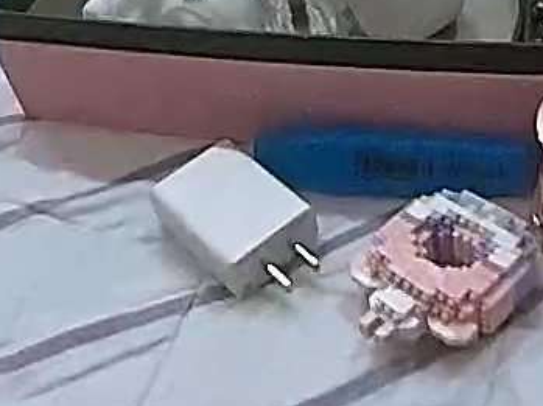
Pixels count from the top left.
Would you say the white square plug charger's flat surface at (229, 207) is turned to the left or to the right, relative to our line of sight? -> Left.
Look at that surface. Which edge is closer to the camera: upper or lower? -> Lower.
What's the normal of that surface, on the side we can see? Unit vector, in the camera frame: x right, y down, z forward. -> (-0.16, -0.60, -0.79)
